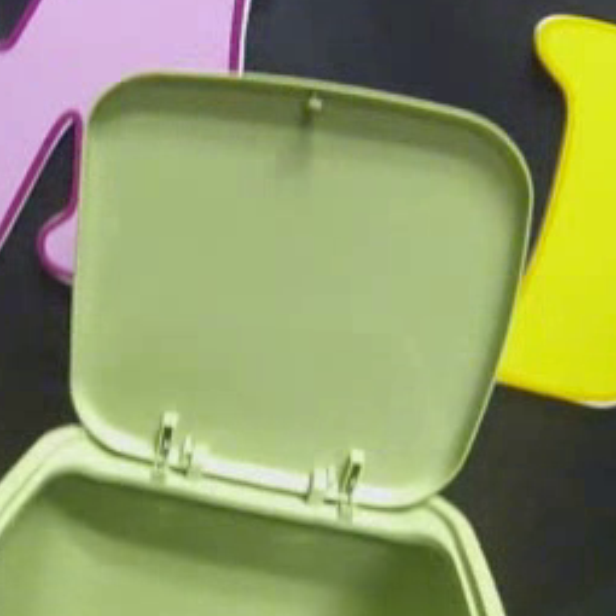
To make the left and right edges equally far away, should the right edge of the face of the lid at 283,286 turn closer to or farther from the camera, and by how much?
turn it farther from the camera by 3 degrees
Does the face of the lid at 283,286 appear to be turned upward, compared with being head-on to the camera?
no
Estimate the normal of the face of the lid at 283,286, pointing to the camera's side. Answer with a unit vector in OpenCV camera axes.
x=-0.03, y=0.26, z=-0.96
